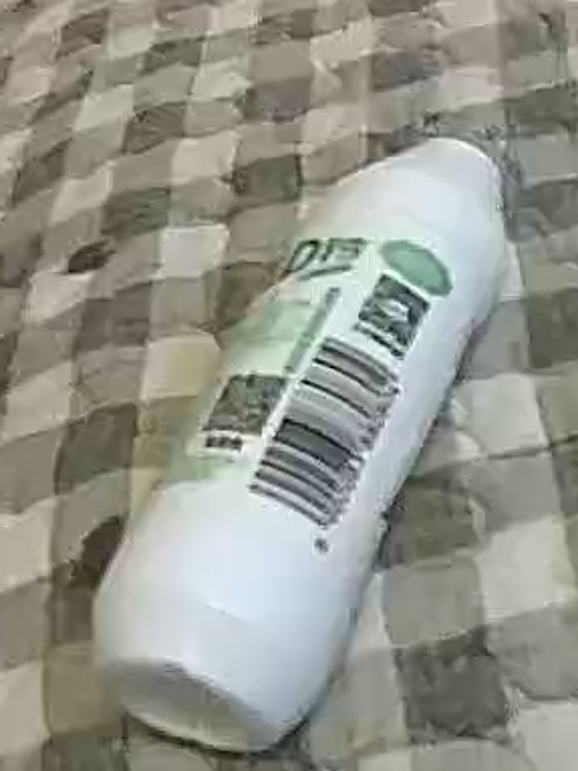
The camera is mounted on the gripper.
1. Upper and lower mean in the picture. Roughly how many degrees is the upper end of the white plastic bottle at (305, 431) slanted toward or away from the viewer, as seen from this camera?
Away from the viewer by 31°.
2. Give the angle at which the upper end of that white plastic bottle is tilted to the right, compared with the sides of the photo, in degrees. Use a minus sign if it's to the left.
26
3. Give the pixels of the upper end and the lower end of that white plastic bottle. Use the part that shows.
(465, 141) and (177, 737)
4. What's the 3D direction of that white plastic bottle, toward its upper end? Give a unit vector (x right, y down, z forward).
(0.38, -0.77, 0.51)
